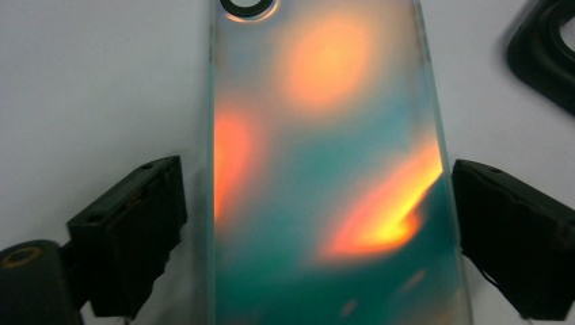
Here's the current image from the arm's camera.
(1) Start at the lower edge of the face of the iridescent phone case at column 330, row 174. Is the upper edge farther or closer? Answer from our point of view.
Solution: farther
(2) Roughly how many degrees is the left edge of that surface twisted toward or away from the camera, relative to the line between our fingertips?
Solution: 0 degrees
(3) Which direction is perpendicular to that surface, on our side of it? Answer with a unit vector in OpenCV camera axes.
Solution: x=0.00, y=-0.22, z=-0.98
